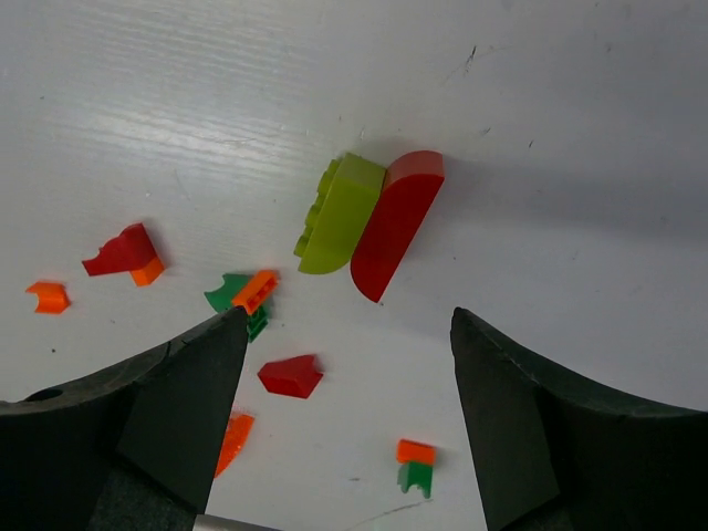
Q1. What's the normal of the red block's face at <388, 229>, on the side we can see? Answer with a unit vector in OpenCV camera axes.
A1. x=-0.11, y=0.52, z=-0.85

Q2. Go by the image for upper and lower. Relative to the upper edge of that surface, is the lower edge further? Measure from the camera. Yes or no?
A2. yes

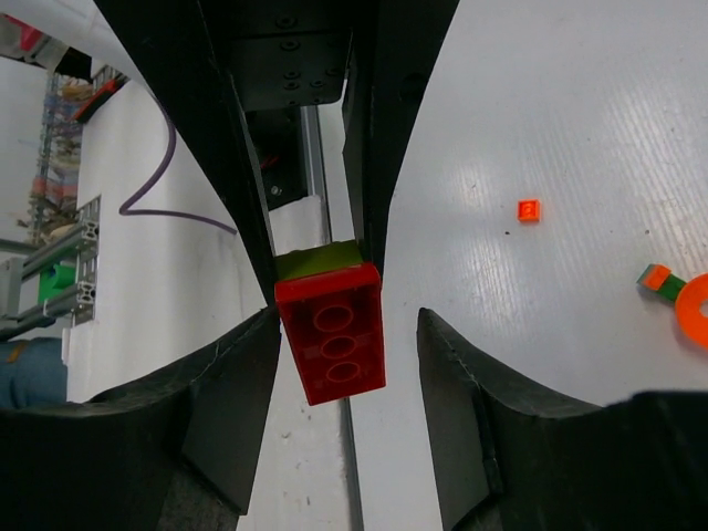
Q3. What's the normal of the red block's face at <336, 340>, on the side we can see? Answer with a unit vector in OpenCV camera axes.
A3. x=0.22, y=0.66, z=-0.72

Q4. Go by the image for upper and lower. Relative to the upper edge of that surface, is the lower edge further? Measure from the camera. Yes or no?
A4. yes

